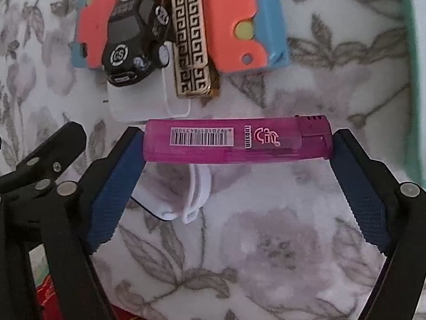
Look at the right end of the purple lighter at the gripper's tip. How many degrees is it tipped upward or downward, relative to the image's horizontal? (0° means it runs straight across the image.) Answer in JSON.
{"direction": "up", "degrees": 1}

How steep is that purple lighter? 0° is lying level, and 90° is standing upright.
17°

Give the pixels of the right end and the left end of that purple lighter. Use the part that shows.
(332, 137) and (142, 140)

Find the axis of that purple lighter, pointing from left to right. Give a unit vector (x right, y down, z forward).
[0.99, 0.00, -0.11]

